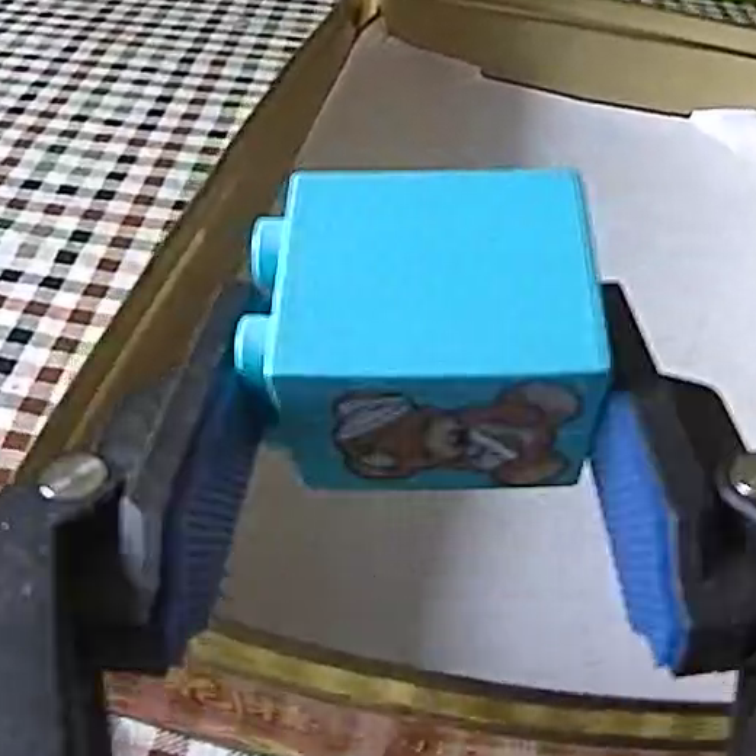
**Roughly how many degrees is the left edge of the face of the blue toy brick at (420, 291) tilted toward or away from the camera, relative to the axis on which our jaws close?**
3° away

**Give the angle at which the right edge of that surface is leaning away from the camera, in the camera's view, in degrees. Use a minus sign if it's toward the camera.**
-3

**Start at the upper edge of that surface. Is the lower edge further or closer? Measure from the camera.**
closer

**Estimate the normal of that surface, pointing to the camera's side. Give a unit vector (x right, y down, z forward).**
[-0.08, -0.50, -0.86]

